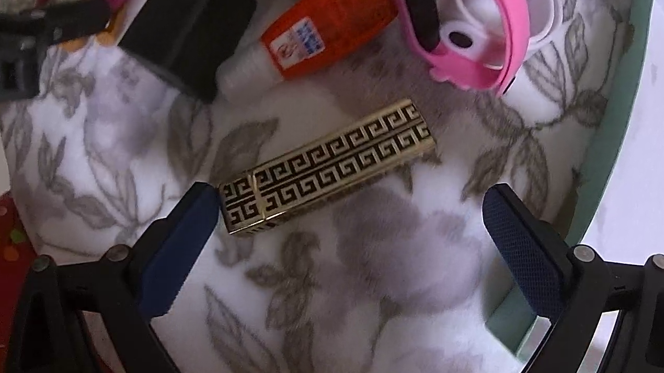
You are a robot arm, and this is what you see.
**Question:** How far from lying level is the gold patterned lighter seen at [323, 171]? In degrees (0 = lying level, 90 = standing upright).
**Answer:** 1 degree.

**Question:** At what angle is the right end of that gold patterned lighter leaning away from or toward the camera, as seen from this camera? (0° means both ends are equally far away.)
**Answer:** 6 degrees toward.

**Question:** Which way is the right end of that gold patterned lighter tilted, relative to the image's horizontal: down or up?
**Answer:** Up.

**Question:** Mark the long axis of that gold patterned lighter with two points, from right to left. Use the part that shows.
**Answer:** [425, 121] and [220, 215]

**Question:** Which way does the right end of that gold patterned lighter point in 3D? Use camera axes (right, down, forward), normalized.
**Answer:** (0.90, -0.42, -0.09)

